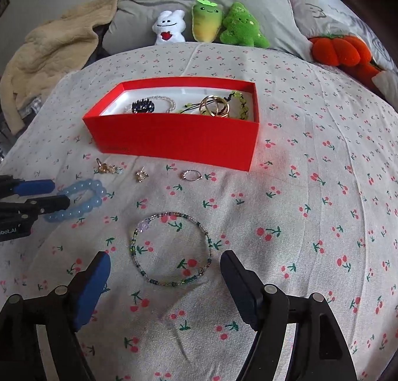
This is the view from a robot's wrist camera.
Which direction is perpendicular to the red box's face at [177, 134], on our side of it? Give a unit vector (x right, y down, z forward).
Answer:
[-0.24, 0.79, -0.56]
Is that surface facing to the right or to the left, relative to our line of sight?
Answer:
left
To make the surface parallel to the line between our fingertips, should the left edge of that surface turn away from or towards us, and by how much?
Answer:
turn it 19 degrees towards us
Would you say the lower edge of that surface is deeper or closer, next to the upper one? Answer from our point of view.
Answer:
deeper
